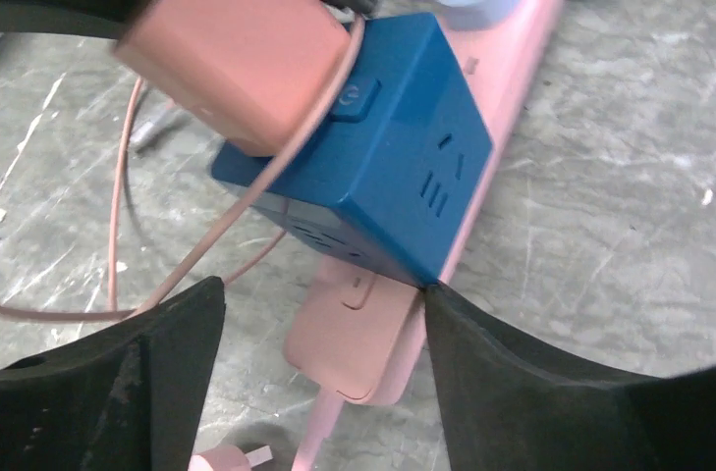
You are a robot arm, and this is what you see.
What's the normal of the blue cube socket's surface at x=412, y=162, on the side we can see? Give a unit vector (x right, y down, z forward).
x=0.74, y=0.25, z=-0.63
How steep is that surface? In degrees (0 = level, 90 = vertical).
57°.
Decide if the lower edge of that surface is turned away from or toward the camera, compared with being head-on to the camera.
Away.
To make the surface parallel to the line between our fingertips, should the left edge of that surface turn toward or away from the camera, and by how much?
Turn it away from the camera by 45°.
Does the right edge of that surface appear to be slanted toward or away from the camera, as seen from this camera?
Away.
